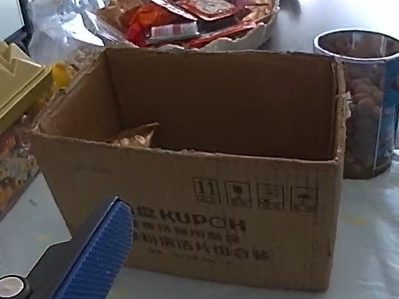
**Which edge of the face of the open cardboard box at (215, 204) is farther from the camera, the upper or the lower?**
Lower

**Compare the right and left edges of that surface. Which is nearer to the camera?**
Right

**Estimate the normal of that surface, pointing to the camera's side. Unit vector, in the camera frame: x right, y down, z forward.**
(-0.28, 0.63, -0.72)

